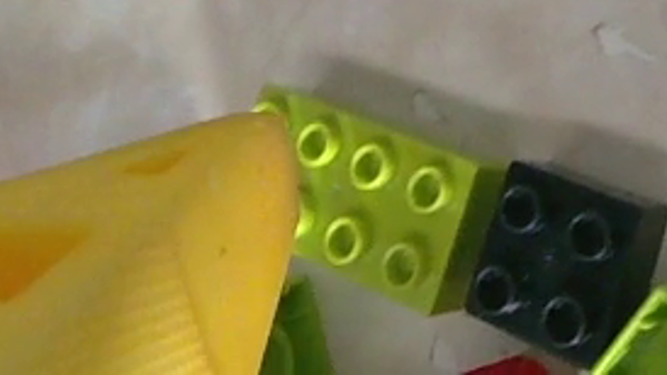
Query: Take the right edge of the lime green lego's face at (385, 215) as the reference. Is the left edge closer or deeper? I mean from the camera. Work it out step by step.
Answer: Normal (right, down, forward): (-0.58, -0.07, -0.81)
Result: deeper
